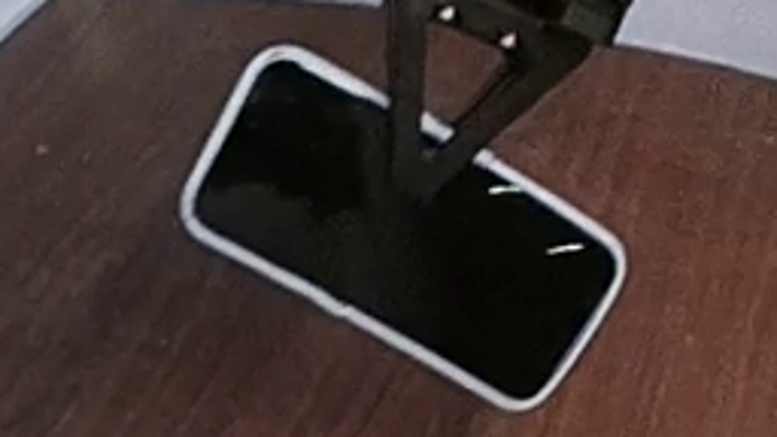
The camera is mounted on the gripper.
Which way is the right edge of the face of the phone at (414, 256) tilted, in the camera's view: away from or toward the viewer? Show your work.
Normal (right, down, forward): x=0.16, y=0.04, z=-0.99
Result: away

